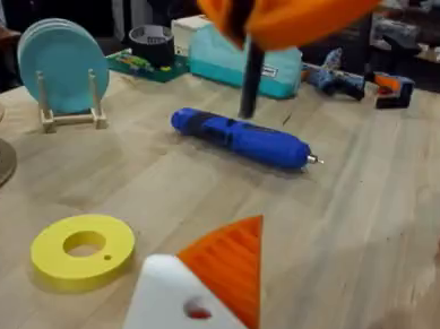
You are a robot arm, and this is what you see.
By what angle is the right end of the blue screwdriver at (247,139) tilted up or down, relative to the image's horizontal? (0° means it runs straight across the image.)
down by 18°
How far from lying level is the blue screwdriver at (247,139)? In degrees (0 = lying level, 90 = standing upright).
1°
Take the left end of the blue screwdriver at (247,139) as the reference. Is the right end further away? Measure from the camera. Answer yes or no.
no
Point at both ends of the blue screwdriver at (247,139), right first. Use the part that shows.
(321,162) and (172,115)
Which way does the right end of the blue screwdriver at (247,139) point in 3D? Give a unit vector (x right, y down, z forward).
(0.85, 0.29, -0.43)
